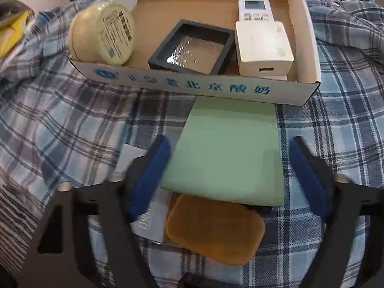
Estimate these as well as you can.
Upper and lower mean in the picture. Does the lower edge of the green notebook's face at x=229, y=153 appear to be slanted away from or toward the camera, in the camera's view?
Toward the camera.
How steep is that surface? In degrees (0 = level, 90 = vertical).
24°.
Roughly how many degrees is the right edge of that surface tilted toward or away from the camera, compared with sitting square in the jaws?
3° away from the camera.
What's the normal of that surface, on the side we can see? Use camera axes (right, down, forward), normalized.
[-0.07, -0.66, -0.74]
